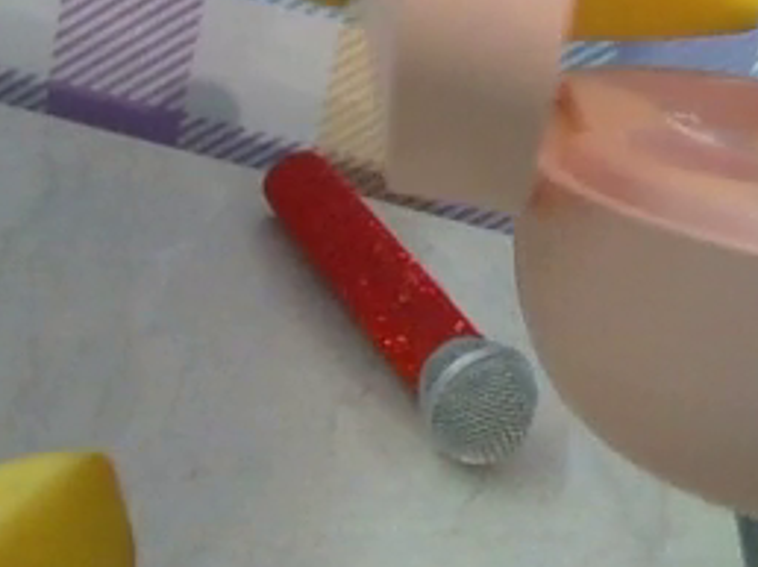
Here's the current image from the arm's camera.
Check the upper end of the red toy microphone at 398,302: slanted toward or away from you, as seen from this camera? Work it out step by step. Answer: Ends: upper 279,161; lower 519,445
Axis, lower to upper (right, down, forward): [-0.43, -0.51, 0.75]
Result: away
